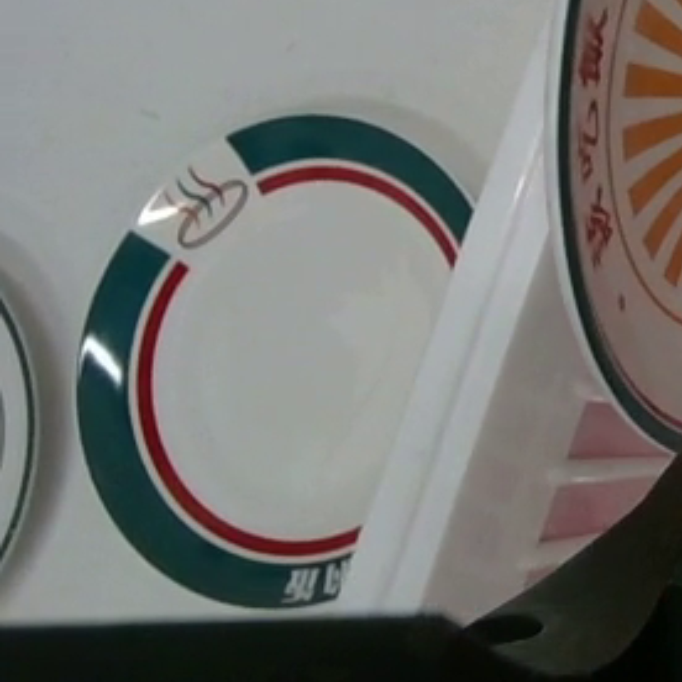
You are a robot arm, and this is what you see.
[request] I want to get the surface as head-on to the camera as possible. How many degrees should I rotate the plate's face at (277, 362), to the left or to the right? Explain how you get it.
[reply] Normal (right, down, forward): x=-0.59, y=-0.10, z=-0.80
Result: Turn it 40 degrees to the right
